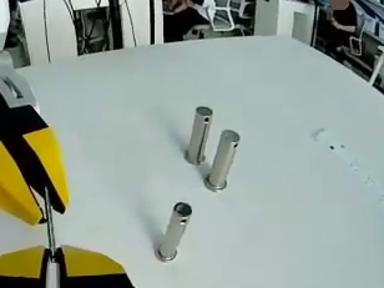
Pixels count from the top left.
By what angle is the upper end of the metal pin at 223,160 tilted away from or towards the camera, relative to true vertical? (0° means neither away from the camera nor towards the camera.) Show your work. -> Ends: upper 231,130; lower 213,190
Axis, lower to upper (right, down, forward): (0.17, -0.79, -0.58)
Up: (0.18, -0.78, -0.60)
Result: Away from the camera by 1 degree
